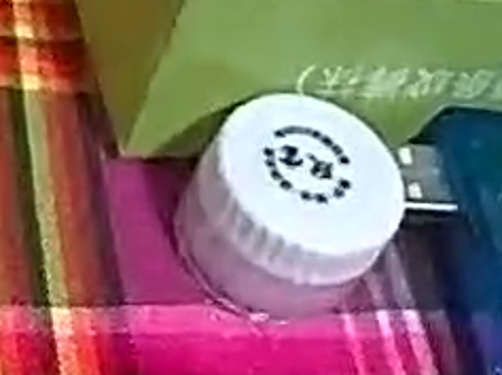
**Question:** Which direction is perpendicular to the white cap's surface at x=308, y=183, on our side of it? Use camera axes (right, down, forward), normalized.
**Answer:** x=0.38, y=-0.53, z=-0.76

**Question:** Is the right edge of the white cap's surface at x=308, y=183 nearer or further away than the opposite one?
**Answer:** Further away.

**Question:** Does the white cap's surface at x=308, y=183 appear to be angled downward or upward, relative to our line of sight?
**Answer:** Upward.

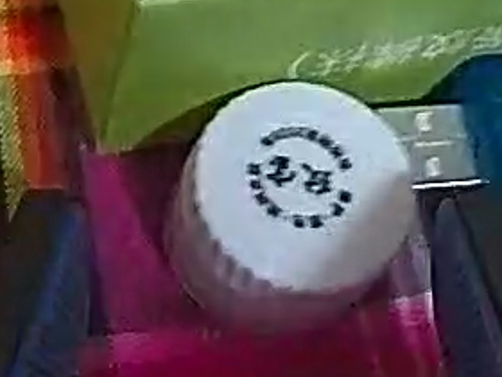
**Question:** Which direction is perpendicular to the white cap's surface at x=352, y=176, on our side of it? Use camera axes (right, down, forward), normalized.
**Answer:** x=0.26, y=-0.33, z=-0.91

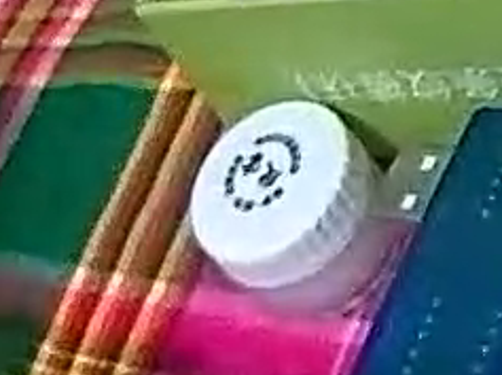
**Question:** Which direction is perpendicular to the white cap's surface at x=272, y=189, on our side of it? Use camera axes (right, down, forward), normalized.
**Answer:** x=-0.53, y=-0.48, z=-0.70

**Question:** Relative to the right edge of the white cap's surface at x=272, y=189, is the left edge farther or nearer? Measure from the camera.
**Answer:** Farther.

